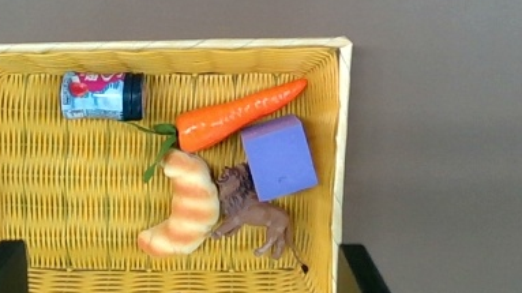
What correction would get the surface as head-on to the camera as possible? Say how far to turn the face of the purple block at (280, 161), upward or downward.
Turn it 12° upward

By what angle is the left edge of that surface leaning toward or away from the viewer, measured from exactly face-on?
4° toward the viewer

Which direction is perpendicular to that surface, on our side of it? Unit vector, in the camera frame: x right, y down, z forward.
[0.03, 0.18, -0.98]

